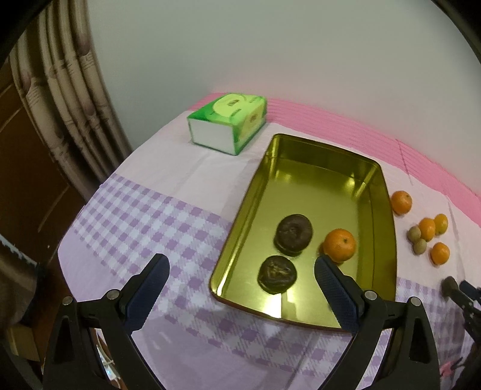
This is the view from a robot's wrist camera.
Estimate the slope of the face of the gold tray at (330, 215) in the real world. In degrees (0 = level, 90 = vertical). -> 1 degree.
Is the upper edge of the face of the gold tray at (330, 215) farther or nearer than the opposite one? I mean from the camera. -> Farther.
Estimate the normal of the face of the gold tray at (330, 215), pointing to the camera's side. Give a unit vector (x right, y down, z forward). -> [-0.03, -0.62, -0.79]
